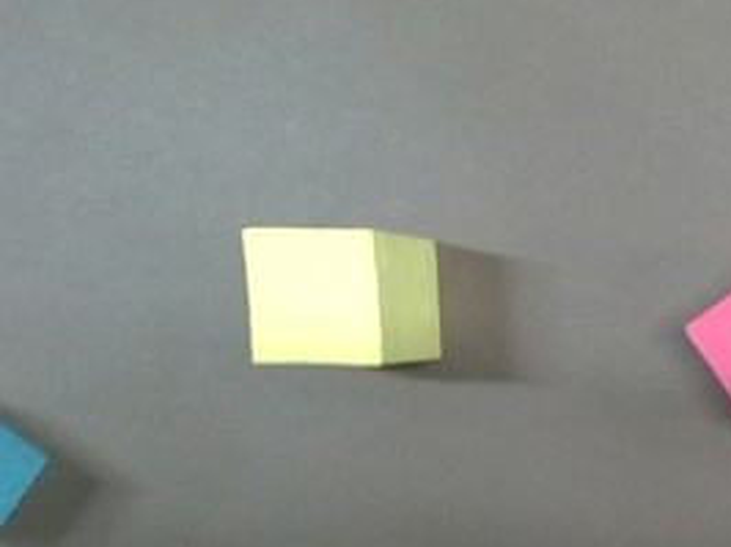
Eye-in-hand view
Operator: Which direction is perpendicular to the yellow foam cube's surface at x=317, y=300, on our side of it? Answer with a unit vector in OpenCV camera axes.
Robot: [-0.47, -0.01, -0.88]
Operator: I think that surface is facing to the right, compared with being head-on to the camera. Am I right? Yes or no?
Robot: no
